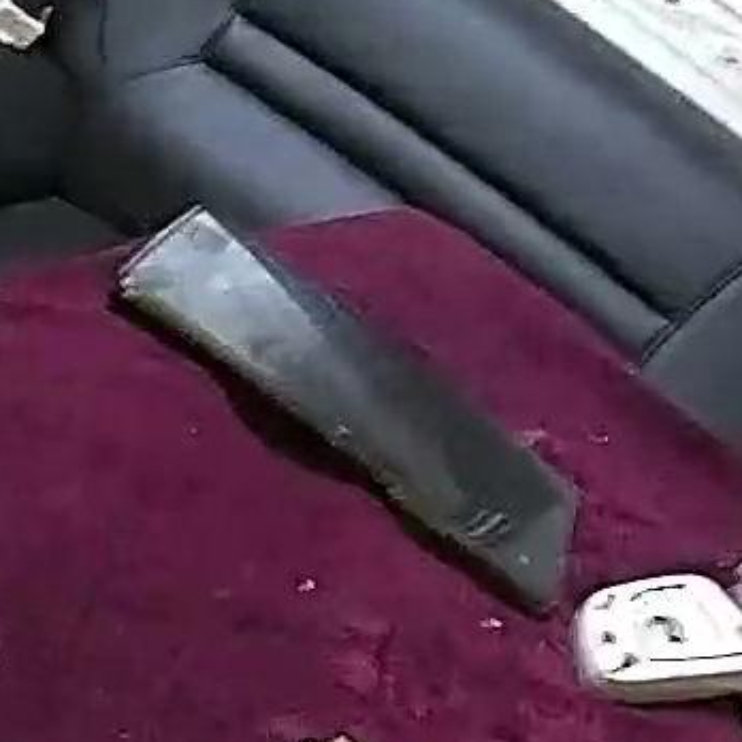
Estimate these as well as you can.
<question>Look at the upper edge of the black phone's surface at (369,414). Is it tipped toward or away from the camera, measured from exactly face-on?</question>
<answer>away</answer>
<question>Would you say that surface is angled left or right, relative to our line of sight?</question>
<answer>right</answer>
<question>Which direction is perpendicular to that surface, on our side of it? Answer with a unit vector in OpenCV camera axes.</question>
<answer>[0.60, -0.69, -0.41]</answer>
